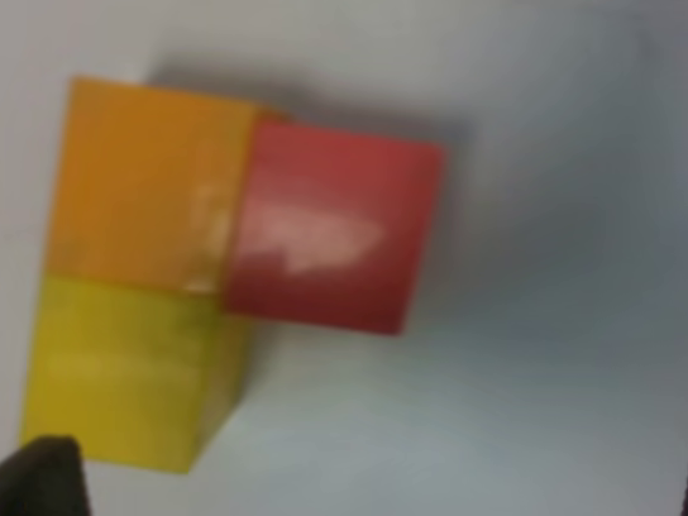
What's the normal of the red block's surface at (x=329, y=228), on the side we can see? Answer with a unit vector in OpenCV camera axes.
[-0.05, 0.10, -0.99]
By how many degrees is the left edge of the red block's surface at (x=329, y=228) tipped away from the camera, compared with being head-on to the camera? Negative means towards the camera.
4
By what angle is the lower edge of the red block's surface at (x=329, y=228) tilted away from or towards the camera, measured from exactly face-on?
3° away from the camera
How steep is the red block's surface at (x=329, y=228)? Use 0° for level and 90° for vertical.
3°
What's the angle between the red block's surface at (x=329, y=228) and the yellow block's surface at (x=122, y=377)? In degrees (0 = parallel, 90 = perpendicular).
3°
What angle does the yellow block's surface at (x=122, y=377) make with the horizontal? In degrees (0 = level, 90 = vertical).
3°
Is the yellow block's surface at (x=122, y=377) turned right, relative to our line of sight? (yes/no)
No
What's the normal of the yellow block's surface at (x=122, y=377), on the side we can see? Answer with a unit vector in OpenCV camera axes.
[-0.08, 0.07, -0.99]
